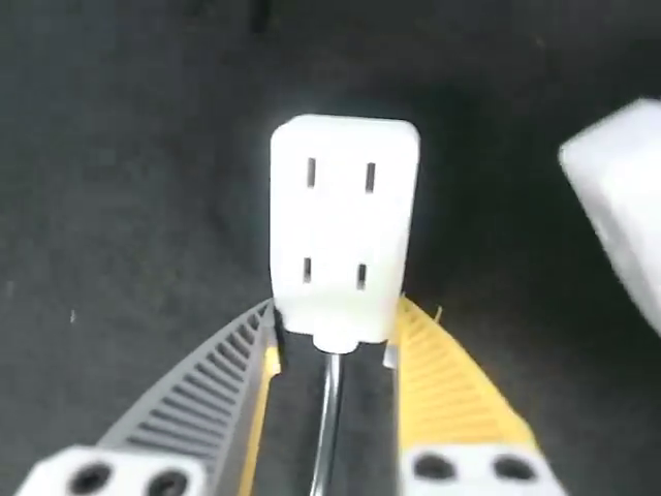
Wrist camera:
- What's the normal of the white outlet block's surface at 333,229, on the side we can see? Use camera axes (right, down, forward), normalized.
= (-0.14, 0.42, -0.89)
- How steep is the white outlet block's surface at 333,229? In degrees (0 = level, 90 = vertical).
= 9°
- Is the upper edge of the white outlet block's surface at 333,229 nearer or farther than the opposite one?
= nearer
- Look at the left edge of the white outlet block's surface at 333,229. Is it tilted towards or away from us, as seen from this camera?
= away from us
